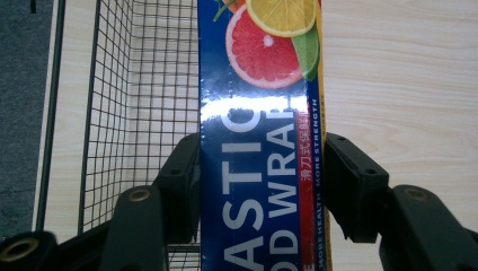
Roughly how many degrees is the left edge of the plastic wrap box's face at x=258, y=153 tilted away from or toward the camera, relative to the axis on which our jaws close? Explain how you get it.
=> Normal (right, down, forward): x=-0.03, y=-0.10, z=-0.99
Line between the fingertips: x=1.00, y=0.00, z=0.00
Result: away by 2 degrees
